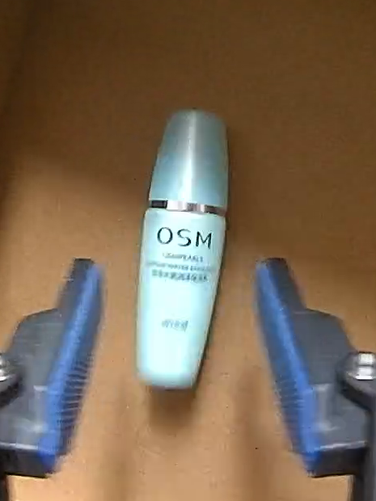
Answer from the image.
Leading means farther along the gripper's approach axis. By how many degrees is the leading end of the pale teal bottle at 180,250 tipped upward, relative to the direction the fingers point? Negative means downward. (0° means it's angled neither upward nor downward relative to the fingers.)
69
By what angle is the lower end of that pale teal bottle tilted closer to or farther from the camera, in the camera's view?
farther by 7 degrees
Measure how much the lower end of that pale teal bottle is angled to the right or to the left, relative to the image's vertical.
left by 6 degrees
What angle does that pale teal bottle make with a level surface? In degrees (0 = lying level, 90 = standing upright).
5 degrees
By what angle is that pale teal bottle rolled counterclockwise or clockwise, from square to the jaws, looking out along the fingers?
CW by 6 degrees
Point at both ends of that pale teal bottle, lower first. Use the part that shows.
165,390 and 193,109
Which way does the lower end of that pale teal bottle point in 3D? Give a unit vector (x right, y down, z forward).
(-0.10, 0.99, 0.11)
